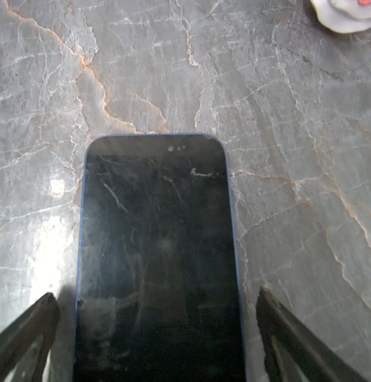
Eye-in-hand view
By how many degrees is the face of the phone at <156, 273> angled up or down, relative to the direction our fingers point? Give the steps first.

Normal (right, down, forward): x=0.16, y=-0.22, z=-0.96
Fingers: x=-0.13, y=-0.48, z=0.87
Result: up by 41°

